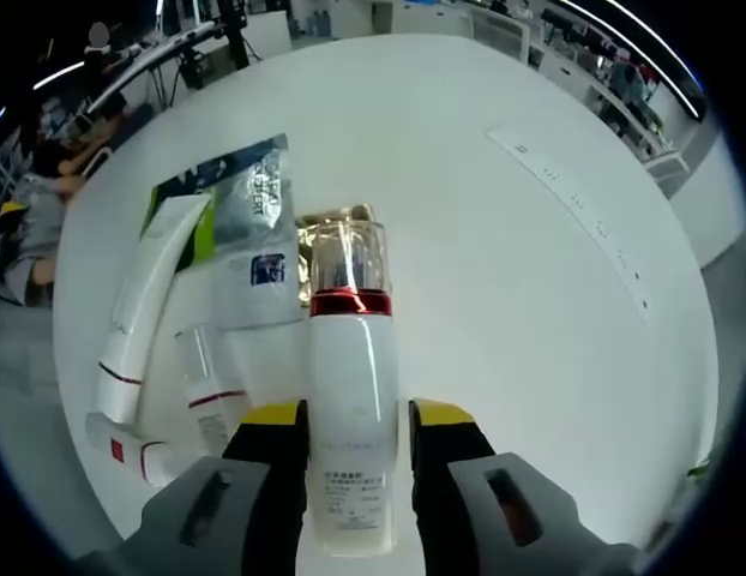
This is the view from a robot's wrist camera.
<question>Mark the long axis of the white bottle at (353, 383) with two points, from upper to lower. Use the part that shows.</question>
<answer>(351, 205) and (356, 556)</answer>
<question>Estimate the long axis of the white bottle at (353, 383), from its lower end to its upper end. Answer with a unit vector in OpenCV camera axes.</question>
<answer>[-0.04, -0.92, 0.40]</answer>
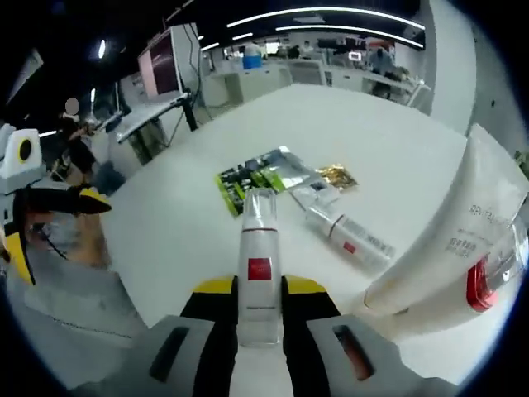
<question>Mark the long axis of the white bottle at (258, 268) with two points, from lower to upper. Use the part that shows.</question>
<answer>(257, 346) and (260, 188)</answer>
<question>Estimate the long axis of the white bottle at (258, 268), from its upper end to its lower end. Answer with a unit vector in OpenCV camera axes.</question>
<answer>[0.00, 0.78, -0.63]</answer>
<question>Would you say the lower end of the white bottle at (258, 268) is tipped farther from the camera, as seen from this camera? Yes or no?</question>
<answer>No</answer>
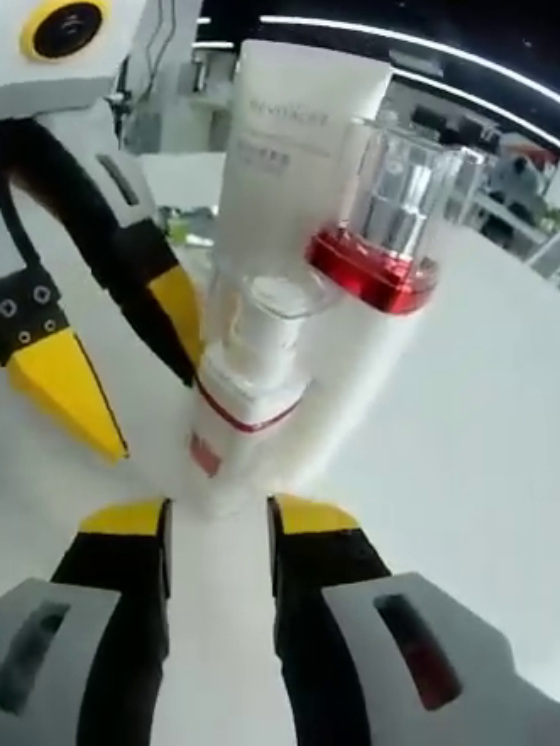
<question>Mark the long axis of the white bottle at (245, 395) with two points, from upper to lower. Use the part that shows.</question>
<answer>(284, 278) and (203, 510)</answer>
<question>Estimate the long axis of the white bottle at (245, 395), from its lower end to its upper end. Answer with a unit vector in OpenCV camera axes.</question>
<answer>[0.30, -0.77, -0.56]</answer>
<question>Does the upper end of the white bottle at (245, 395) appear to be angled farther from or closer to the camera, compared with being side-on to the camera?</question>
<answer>Closer</answer>
